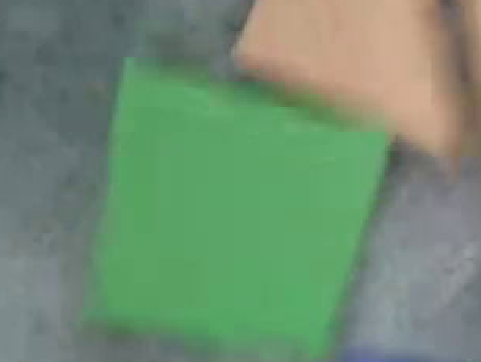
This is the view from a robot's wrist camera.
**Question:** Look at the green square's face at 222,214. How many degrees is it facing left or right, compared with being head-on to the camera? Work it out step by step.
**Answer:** Normal (right, down, forward): x=0.04, y=0.14, z=-0.99
Result: right by 1°

